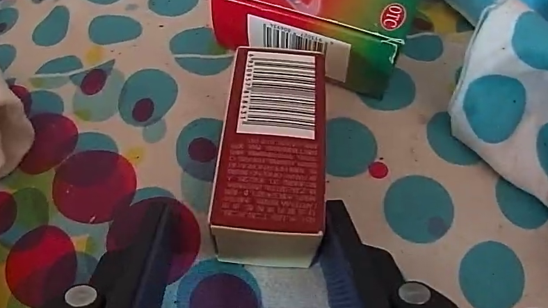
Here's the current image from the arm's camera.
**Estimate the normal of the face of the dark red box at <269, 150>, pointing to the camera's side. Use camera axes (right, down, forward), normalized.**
x=0.06, y=-0.47, z=-0.88

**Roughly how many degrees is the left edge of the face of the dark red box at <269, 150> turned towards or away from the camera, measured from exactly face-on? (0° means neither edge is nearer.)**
Towards the camera by 3°

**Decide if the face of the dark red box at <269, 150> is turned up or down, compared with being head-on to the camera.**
Up

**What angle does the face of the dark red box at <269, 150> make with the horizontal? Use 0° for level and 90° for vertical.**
5°

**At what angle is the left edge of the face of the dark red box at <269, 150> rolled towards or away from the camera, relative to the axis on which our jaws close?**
0°

